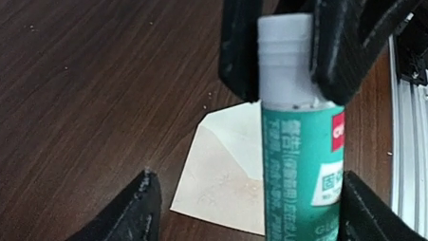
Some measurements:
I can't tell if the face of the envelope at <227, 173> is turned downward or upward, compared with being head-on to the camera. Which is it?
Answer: upward
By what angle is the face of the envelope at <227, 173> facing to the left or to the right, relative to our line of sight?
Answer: to the right by 11°
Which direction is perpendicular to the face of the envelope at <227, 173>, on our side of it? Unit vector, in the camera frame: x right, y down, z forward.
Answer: x=0.15, y=-0.47, z=-0.87
